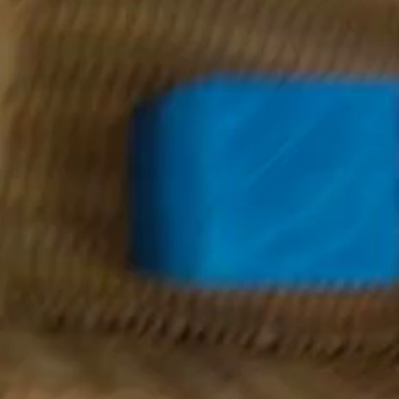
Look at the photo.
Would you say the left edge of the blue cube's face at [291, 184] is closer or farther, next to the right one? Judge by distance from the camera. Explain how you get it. Normal (right, down, forward): (0.40, -0.06, -0.92)
Result: closer
